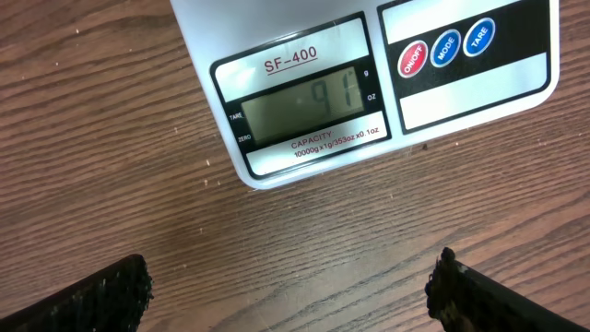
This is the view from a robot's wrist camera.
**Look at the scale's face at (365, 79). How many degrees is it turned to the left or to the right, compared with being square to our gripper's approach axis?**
to the right by 2 degrees

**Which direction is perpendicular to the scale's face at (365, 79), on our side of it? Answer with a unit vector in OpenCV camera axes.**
(0.03, 0.32, -0.95)

